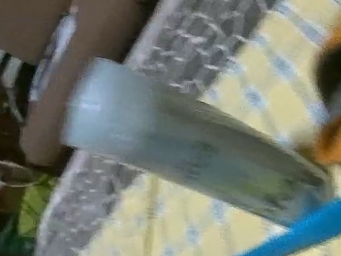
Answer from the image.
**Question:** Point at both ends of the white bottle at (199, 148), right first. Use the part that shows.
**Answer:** (321, 213) and (72, 94)

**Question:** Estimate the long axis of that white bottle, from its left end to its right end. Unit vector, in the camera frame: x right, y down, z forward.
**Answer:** (0.85, 0.38, 0.37)

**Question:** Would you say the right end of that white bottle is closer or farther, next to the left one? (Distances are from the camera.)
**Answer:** Farther.

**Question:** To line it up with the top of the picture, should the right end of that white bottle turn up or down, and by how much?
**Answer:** Turn it up by 25°.

